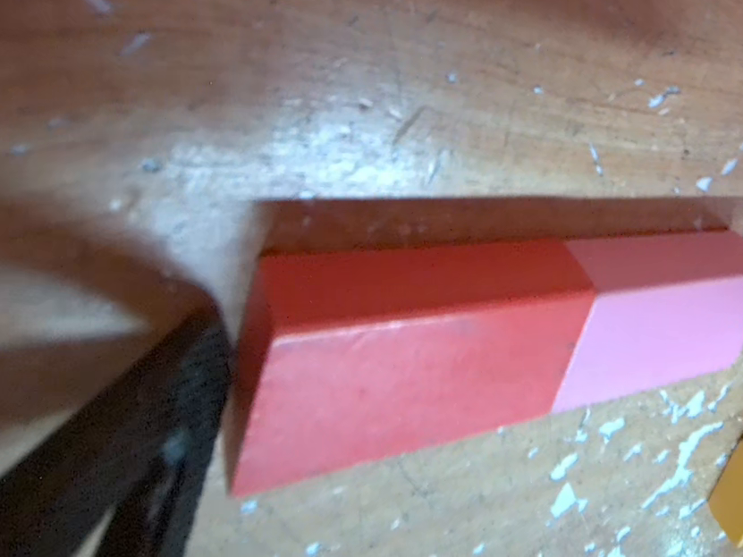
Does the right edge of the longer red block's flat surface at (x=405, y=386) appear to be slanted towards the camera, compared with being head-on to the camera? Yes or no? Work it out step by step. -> Normal (right, down, forward): (0.29, 0.64, -0.71)
Result: no
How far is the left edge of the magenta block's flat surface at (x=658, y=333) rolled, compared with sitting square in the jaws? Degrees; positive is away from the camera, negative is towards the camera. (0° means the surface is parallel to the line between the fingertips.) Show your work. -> Normal (right, down, forward): (0.33, 0.64, -0.69)
Line between the fingertips: (0.98, 0.04, -0.20)
Result: -29
